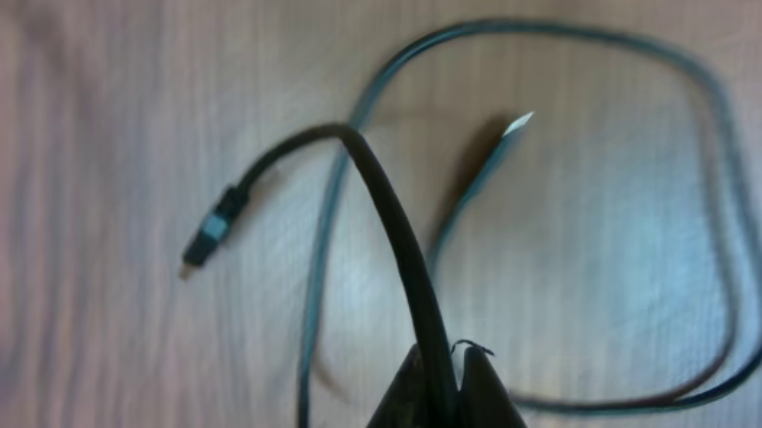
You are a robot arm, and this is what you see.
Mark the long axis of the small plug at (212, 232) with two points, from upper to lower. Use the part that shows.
(241, 189) and (181, 277)

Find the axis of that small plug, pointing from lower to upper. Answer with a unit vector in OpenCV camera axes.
(0.57, -0.79, -0.22)

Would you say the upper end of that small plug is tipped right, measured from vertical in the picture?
yep

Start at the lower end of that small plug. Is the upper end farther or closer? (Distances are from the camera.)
closer

